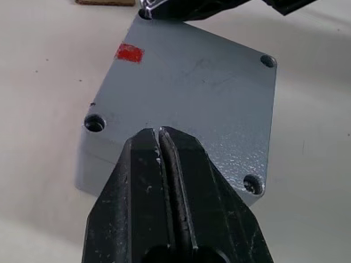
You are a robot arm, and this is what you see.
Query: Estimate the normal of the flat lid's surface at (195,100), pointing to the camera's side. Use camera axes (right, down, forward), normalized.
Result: x=0.29, y=-0.48, z=-0.83
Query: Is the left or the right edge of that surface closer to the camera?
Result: the left edge
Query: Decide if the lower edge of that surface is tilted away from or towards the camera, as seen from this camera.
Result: towards the camera
